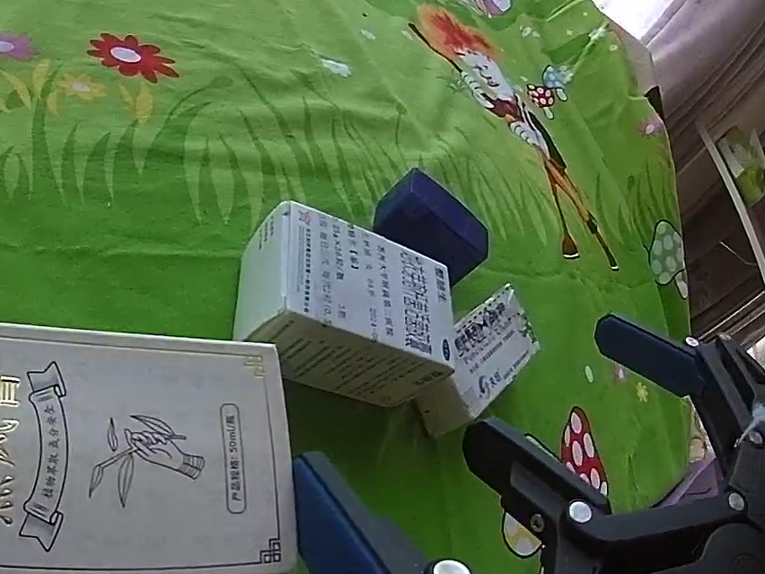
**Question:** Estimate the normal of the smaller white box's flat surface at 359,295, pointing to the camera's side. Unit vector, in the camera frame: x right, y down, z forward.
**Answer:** (0.59, -0.46, -0.66)

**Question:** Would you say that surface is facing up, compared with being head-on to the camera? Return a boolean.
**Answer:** True

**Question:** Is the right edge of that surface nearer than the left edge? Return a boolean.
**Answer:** False

